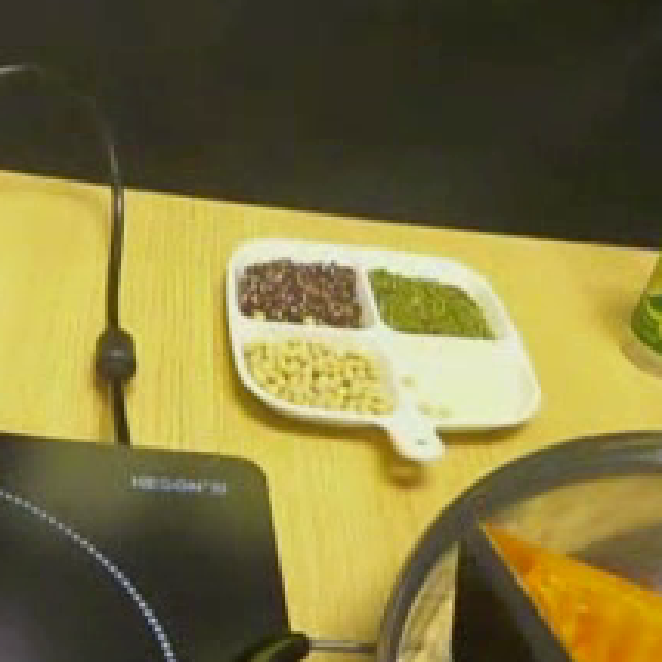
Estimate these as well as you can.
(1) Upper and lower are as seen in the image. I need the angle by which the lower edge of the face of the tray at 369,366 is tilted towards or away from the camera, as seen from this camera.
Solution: towards by 50°
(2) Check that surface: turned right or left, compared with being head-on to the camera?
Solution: right
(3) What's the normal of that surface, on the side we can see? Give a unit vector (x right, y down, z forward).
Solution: (0.21, -0.77, -0.61)
